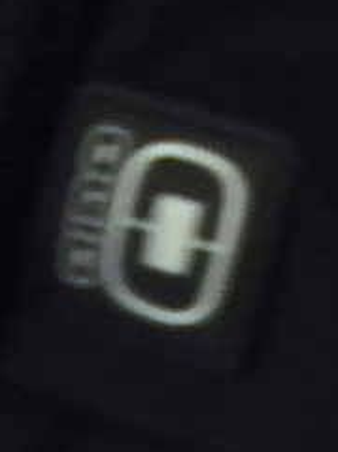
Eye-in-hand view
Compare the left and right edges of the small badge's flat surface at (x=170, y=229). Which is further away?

left

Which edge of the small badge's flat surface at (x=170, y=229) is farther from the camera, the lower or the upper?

lower

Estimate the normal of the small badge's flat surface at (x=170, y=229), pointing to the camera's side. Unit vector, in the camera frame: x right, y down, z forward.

(-0.22, 0.22, -0.95)

